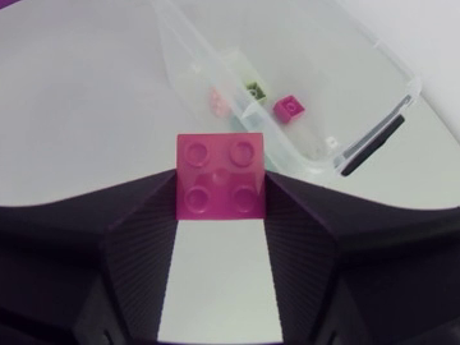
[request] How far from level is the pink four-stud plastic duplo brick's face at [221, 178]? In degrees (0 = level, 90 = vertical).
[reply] 19 degrees
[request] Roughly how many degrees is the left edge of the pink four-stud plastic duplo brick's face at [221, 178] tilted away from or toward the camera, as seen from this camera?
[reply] away from the camera by 1 degree
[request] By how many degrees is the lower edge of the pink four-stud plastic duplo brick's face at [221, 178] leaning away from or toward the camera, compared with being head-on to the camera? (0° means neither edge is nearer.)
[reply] toward the camera by 3 degrees
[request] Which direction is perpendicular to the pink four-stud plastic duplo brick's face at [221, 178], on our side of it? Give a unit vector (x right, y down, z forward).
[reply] (0.00, -0.07, -1.00)
